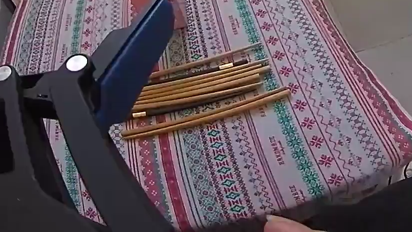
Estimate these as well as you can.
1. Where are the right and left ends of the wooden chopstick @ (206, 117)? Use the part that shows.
(289, 89) and (121, 136)
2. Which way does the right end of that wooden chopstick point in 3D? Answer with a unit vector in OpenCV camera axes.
[0.94, -0.32, -0.12]
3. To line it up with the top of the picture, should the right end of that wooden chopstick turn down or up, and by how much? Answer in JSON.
{"turn": "down", "degrees": 15}
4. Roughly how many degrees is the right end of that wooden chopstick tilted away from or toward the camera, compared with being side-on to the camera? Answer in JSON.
{"direction": "toward", "degrees": 7}
